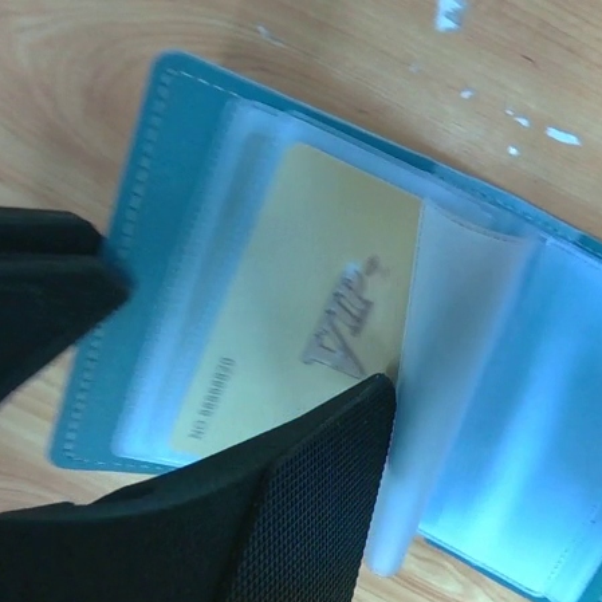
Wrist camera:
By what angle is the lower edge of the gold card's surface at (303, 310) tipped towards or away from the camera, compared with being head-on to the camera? 18 deg away from the camera.
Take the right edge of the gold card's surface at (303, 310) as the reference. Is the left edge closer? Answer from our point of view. No.
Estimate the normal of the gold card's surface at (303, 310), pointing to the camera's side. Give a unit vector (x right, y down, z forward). (-0.24, 0.29, -0.93)
